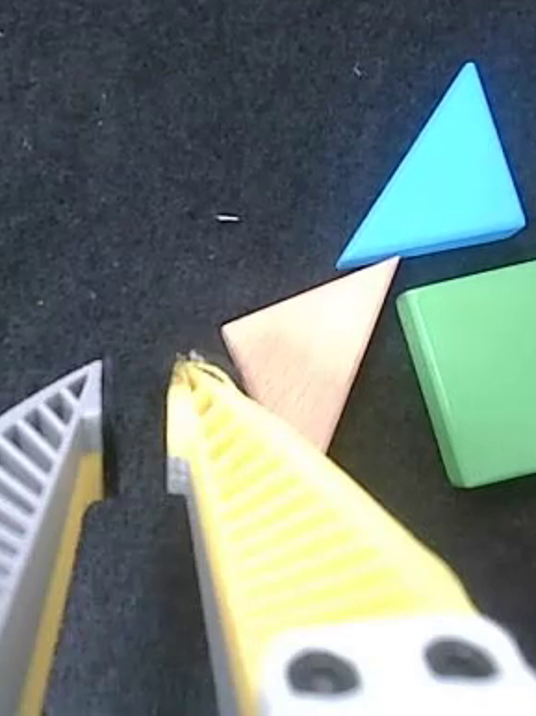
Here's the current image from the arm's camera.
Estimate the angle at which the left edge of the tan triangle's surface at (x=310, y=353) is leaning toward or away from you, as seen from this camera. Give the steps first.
Normal (right, down, forward): [0.04, -0.10, -0.99]
Result: 5° toward

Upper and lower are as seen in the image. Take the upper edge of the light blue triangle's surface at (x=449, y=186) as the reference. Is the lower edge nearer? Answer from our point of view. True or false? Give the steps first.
Normal (right, down, forward): [0.06, -0.12, -0.99]
Result: True

